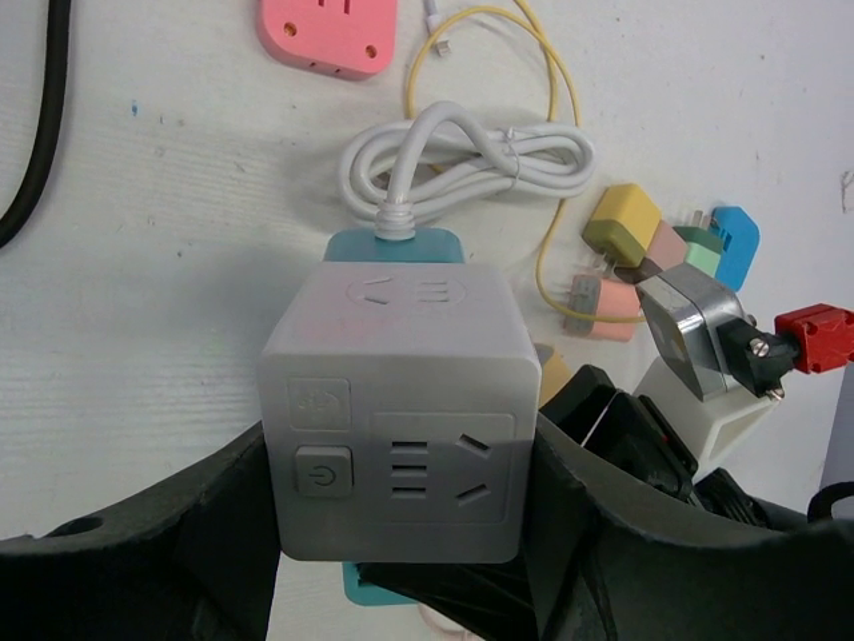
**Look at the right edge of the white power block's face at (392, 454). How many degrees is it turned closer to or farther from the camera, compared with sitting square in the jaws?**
farther from the camera by 1 degree

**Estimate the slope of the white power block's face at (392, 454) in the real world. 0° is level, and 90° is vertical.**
31 degrees

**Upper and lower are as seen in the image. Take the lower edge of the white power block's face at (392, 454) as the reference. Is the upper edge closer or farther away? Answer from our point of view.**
closer

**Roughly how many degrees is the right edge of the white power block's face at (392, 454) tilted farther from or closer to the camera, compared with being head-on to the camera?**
closer to the camera by 3 degrees

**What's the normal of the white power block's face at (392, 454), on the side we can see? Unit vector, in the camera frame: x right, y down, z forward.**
(0.01, 0.35, -0.94)

